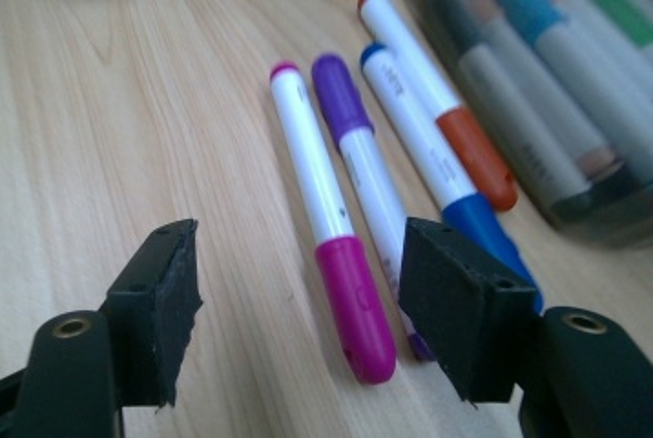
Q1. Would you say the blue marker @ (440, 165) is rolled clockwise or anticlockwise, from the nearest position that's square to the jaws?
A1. anticlockwise

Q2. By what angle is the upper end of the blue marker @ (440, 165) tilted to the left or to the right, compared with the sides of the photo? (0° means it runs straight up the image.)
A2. left by 33 degrees

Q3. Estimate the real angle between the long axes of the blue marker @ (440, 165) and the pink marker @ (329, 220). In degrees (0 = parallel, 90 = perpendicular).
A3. 8 degrees

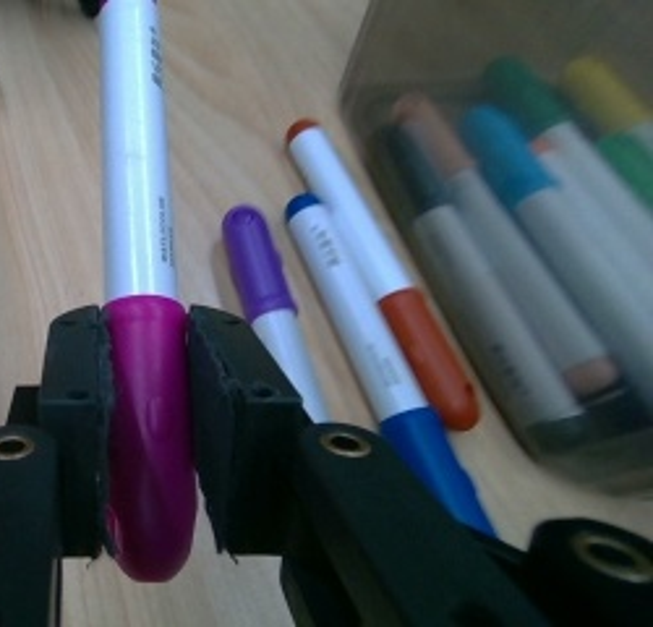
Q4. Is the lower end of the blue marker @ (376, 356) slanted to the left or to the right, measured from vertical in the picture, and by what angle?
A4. right by 27 degrees

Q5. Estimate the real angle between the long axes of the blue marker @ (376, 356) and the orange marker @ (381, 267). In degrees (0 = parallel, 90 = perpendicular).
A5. 1 degree

